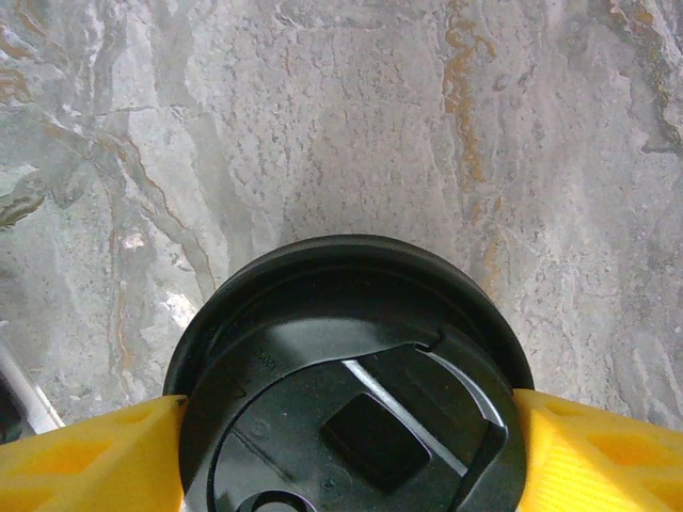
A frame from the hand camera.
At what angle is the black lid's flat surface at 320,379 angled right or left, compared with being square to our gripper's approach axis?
left by 2°

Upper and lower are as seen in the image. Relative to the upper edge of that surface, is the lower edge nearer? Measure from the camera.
no

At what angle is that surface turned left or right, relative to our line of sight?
left by 6°

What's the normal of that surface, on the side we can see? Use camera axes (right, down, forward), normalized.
(-0.04, 0.16, -0.99)

